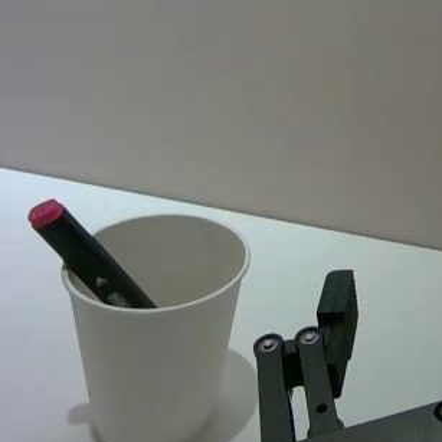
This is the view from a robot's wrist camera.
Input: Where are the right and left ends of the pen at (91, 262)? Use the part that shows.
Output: (144, 316) and (35, 206)
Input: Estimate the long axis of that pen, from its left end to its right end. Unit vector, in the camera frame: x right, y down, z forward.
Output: x=0.52, y=0.70, z=0.49
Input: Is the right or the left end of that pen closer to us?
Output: Left
